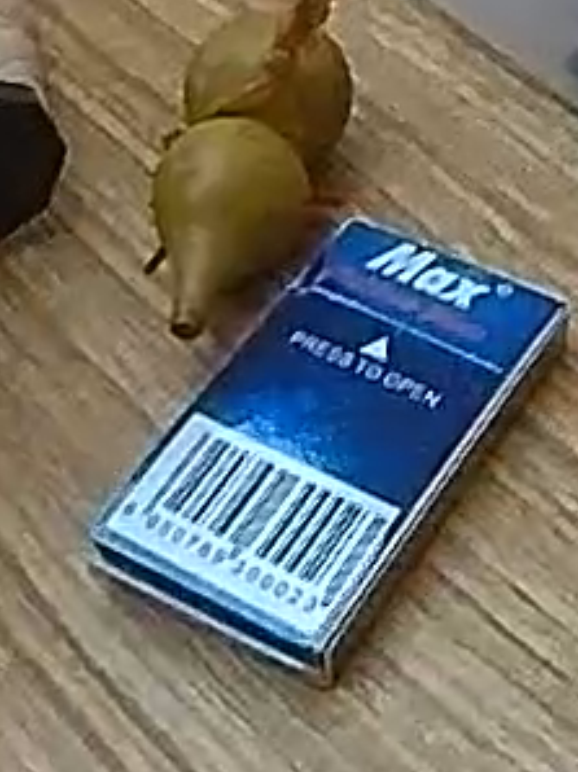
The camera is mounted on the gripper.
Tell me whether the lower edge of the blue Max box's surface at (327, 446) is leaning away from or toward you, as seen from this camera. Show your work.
Normal (right, down, forward): x=-0.14, y=-0.64, z=-0.76
Result: Toward me.
